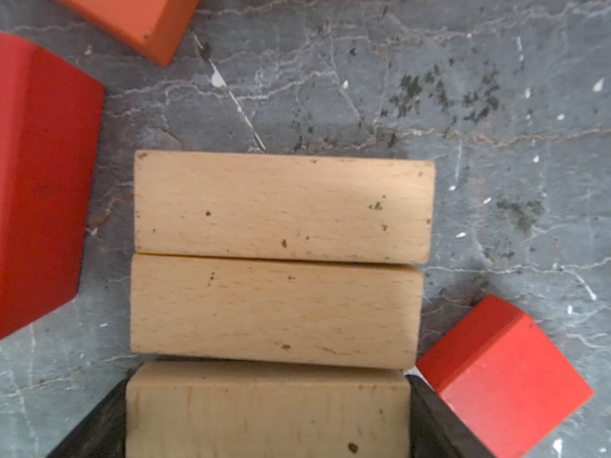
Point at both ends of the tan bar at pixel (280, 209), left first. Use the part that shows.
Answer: (133, 203) and (432, 215)
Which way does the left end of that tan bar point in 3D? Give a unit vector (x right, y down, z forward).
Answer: [-0.99, -0.04, -0.10]
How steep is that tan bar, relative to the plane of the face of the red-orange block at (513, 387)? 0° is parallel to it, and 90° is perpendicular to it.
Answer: 2°
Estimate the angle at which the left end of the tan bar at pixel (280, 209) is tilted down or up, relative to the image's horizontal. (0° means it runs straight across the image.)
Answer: up by 2°
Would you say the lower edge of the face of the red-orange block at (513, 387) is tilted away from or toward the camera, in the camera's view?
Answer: away
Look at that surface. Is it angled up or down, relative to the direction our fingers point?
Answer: up
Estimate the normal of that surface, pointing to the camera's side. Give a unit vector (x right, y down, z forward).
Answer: [0.06, 0.12, -0.99]
